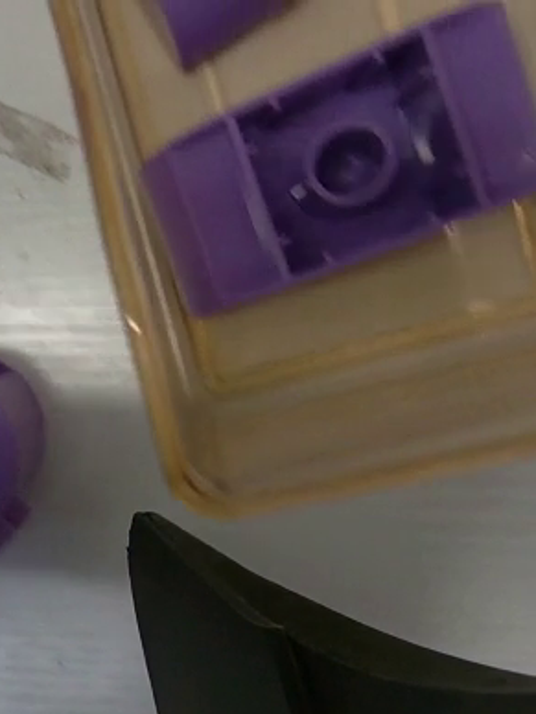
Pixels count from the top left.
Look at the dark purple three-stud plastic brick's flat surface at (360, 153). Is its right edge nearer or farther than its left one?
Farther.

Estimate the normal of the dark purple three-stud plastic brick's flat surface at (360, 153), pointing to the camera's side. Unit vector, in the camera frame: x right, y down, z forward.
(0.07, 0.09, -0.99)

